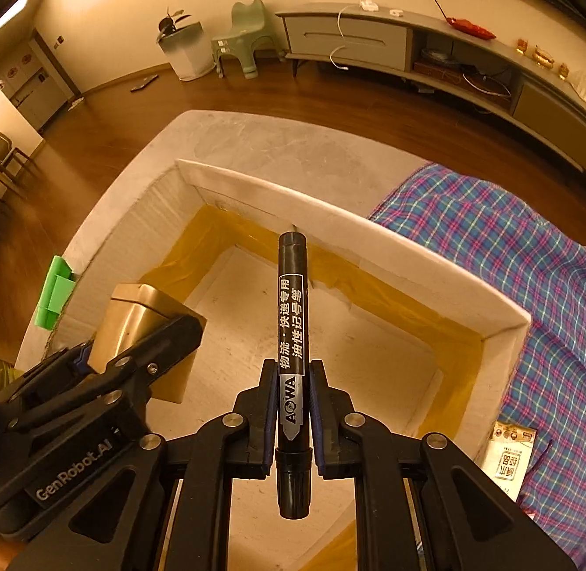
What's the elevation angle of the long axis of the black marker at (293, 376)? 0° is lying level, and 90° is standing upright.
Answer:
6 degrees.
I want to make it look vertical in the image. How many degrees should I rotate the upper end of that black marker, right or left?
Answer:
0 degrees.
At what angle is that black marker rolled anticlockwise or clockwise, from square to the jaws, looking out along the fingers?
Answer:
0 degrees.
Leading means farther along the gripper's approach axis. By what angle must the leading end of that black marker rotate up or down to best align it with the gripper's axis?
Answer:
Turn it down by 61 degrees.
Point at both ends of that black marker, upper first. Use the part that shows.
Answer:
(292, 232) and (293, 518)
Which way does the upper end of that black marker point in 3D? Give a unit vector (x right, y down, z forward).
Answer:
[-0.01, -0.96, 0.28]
